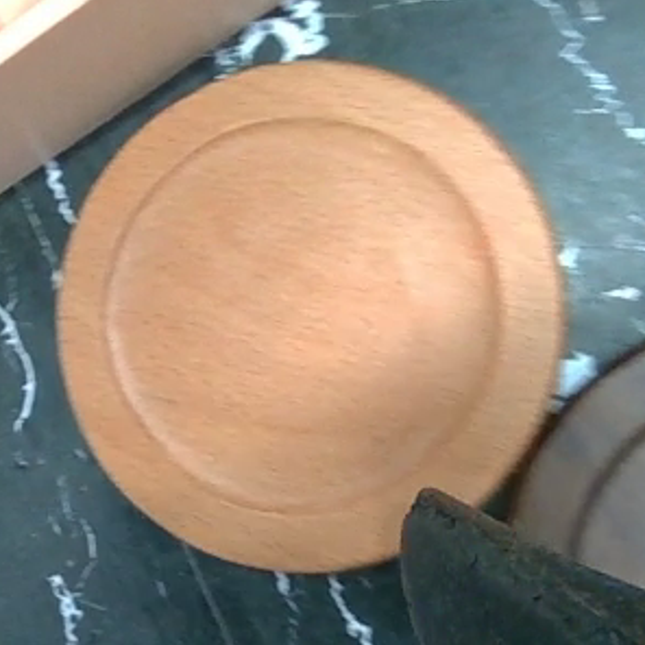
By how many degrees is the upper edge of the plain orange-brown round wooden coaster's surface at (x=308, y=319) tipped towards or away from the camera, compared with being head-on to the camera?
4° away from the camera

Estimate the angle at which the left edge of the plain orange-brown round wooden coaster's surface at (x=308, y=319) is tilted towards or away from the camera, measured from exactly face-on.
9° away from the camera

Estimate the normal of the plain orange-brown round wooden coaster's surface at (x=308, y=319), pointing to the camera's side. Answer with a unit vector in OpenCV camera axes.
x=-0.14, y=-0.06, z=-0.99

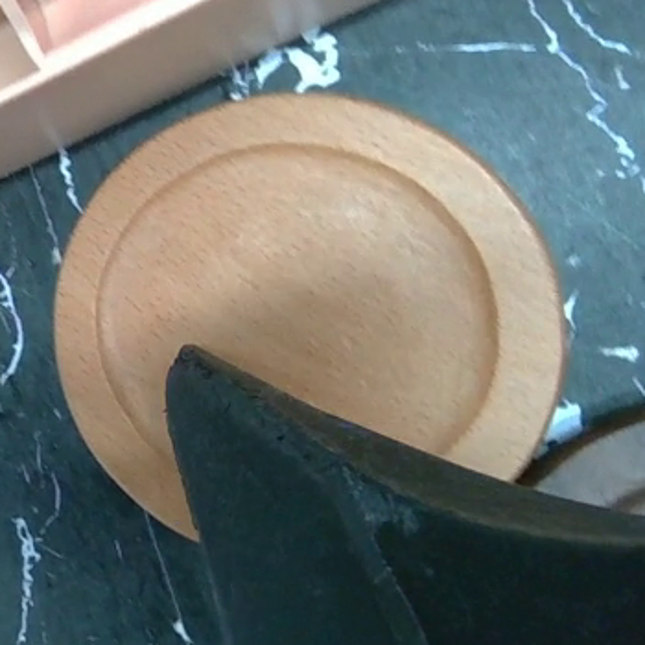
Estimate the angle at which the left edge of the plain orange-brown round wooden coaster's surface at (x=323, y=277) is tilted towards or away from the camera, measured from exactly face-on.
0°

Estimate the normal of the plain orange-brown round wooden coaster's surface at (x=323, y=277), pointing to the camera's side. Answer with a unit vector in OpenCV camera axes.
x=0.01, y=0.01, z=-1.00

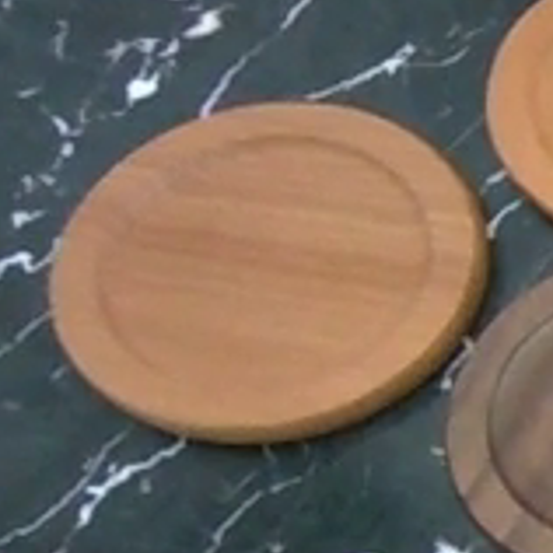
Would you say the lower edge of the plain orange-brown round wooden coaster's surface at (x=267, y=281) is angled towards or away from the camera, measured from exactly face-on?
towards the camera

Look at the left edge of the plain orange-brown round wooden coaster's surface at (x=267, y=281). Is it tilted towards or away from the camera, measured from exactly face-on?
away from the camera

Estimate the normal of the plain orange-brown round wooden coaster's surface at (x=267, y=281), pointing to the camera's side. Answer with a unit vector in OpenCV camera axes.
x=-0.44, y=-0.51, z=-0.74

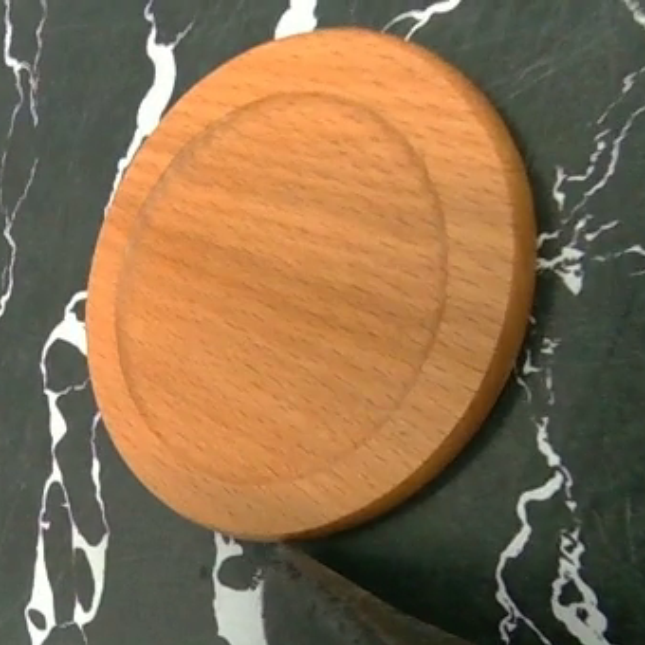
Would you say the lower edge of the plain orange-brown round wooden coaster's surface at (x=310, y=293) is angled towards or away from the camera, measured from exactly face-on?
towards the camera

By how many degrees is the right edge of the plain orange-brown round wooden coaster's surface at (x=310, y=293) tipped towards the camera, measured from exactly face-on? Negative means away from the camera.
31

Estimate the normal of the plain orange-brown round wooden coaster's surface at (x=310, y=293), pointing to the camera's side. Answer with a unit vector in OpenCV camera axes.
x=-0.50, y=-0.15, z=-0.85

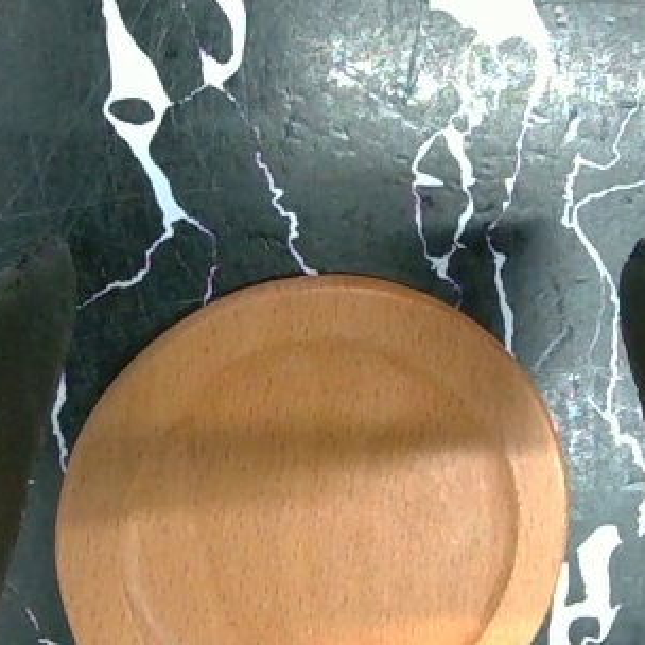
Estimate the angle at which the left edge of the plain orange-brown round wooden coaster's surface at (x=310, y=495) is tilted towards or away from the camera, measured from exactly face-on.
6° towards the camera

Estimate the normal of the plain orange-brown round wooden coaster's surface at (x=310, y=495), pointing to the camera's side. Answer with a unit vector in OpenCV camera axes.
x=0.11, y=0.27, z=-0.96

